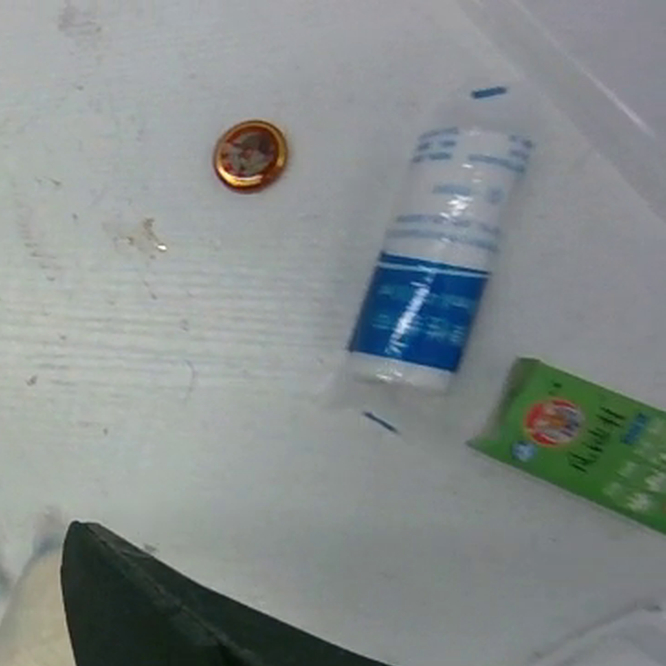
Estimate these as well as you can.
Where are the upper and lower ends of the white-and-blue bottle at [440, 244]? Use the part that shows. [493, 86] and [393, 385]
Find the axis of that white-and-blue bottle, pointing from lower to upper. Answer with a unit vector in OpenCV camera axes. x=0.25, y=-0.97, z=0.06
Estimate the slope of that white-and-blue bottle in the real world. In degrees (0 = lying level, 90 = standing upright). 1 degree
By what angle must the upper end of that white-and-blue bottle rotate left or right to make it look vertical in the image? turn it 19 degrees left
